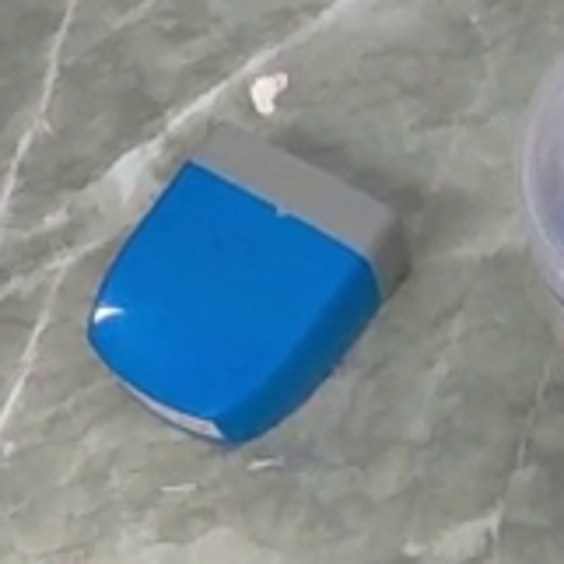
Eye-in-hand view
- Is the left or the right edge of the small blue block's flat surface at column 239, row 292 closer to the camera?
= right
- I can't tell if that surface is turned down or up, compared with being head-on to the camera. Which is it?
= up
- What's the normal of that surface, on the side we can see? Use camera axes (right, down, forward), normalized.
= [-0.20, -0.38, -0.90]
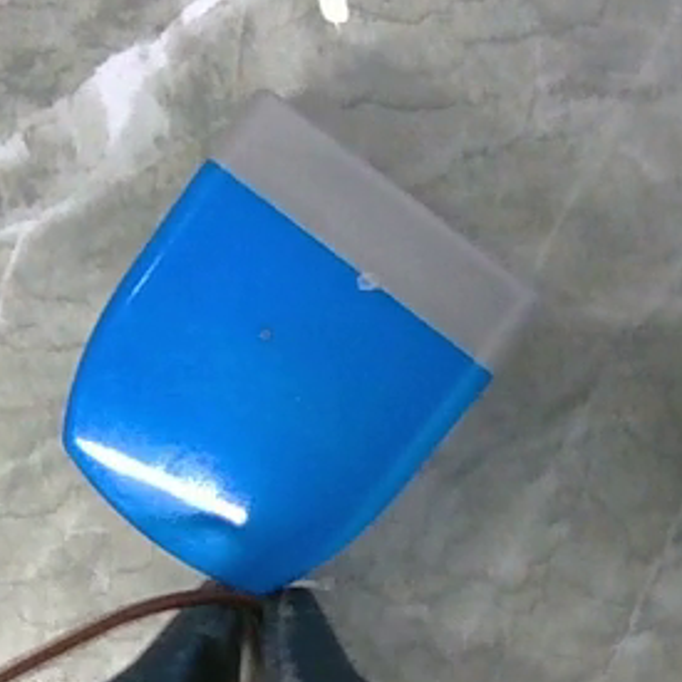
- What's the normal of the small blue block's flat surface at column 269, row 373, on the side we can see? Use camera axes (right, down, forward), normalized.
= [-0.08, 0.03, -1.00]
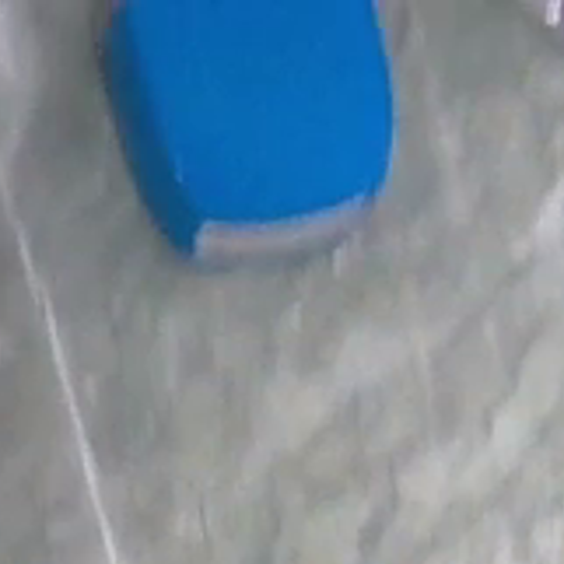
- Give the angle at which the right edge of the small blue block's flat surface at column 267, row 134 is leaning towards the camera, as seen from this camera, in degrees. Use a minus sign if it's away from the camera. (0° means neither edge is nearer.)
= -16
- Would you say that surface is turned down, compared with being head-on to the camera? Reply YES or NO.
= NO
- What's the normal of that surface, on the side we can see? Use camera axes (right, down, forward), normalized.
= [0.28, -0.27, -0.92]
